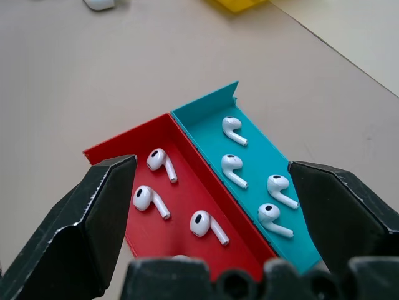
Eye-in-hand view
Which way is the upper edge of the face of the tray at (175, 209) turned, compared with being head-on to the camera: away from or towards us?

Away.

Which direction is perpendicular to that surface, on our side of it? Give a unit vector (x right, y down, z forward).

x=0.06, y=-0.53, z=-0.85

